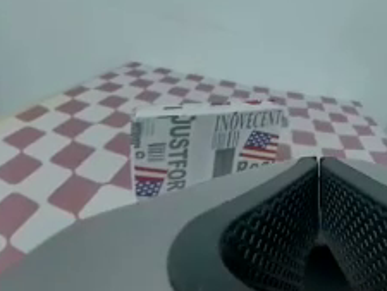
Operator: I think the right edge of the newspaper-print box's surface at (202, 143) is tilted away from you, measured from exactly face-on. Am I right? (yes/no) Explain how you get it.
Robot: Normal (right, down, forward): [0.29, 0.54, -0.79]
Result: yes
